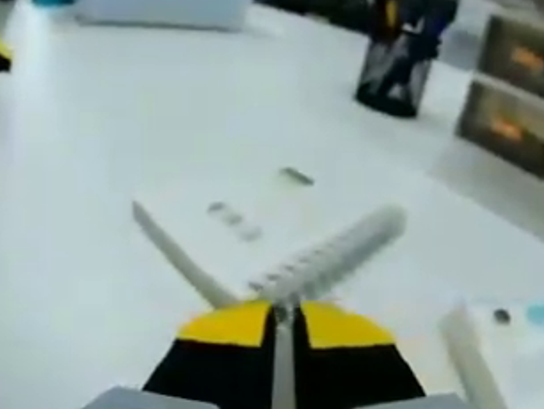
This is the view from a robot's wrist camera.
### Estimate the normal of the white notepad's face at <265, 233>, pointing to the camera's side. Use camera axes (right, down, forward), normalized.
[0.14, -0.83, -0.54]

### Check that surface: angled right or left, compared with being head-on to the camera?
Right

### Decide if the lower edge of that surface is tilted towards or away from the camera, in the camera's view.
Towards the camera

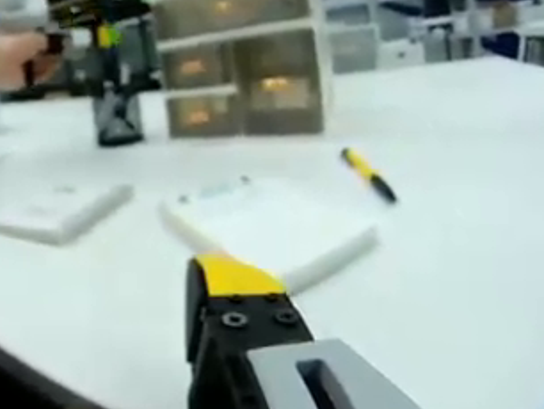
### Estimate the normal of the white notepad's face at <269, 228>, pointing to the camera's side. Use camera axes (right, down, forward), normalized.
[-0.02, -0.91, -0.40]

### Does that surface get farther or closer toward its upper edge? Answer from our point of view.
Farther

